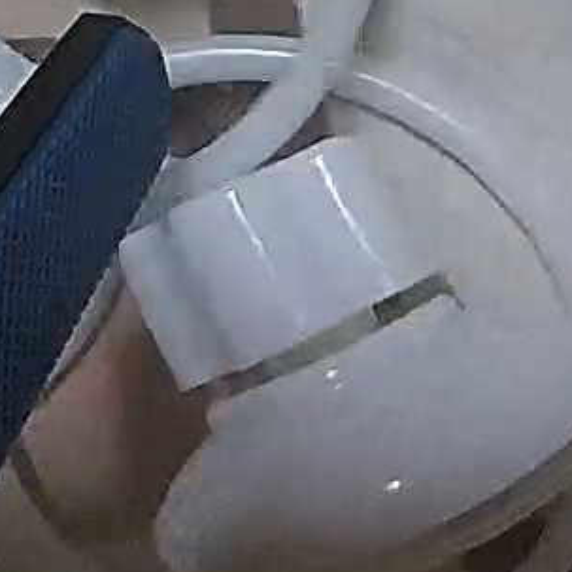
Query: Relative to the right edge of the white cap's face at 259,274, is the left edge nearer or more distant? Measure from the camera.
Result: More distant.
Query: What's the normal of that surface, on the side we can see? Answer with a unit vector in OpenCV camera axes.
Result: [-0.26, 0.13, -0.96]
